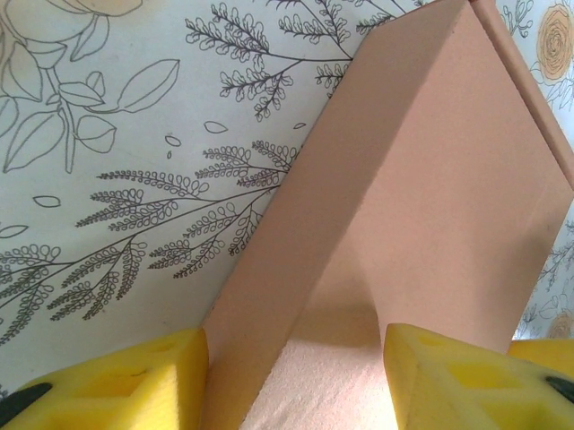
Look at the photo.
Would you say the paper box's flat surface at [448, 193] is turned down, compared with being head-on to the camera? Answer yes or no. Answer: yes
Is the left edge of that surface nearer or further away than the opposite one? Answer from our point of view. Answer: nearer
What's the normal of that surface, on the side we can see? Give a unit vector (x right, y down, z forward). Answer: x=0.48, y=0.15, z=-0.86
